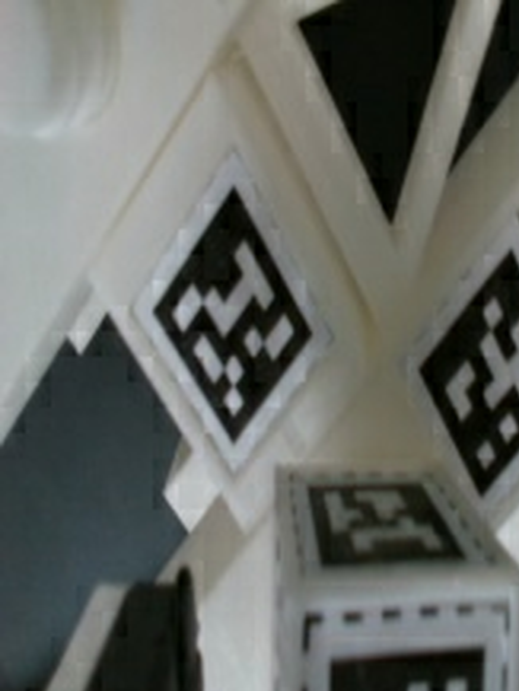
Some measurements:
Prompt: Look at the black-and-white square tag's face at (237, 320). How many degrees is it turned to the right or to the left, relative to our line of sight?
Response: To the left by 13°

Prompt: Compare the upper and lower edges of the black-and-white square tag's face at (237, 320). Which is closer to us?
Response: The upper edge

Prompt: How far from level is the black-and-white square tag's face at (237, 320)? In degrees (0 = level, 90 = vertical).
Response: 2°

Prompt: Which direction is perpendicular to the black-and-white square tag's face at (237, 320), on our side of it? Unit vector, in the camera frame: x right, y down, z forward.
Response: x=-0.17, y=0.40, z=-0.90

